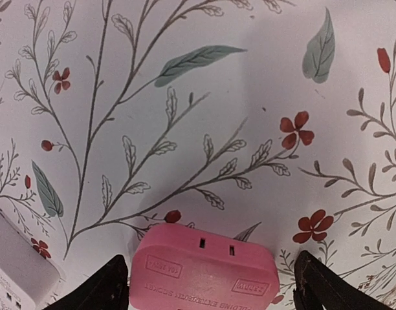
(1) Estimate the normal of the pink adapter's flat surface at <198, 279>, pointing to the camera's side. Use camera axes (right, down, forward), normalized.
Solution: x=-0.10, y=0.14, z=-0.99
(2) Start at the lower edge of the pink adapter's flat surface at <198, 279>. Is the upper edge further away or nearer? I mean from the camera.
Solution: nearer
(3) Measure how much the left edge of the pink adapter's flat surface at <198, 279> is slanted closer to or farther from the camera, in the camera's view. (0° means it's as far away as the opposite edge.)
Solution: farther from the camera by 7 deg
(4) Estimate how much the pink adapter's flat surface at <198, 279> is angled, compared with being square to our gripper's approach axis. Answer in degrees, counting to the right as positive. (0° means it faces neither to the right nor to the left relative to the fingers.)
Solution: -3
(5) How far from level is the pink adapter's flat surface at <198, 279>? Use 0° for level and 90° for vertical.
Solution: 6 deg
